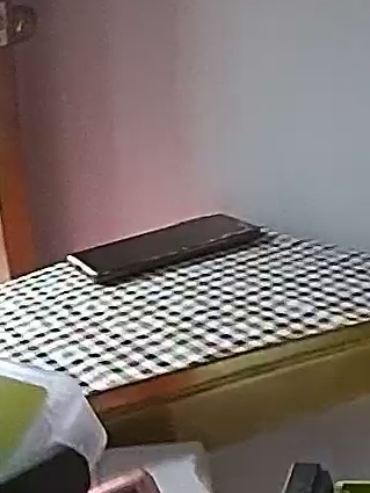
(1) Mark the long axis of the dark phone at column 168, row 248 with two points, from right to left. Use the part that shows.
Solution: column 264, row 222 and column 72, row 275
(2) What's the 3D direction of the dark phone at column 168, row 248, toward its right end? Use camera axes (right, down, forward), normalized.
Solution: x=0.88, y=-0.23, z=0.42
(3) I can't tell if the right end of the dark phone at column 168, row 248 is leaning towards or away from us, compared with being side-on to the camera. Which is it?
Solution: Away from us.
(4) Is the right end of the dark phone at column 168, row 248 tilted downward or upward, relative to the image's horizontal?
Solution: Upward.
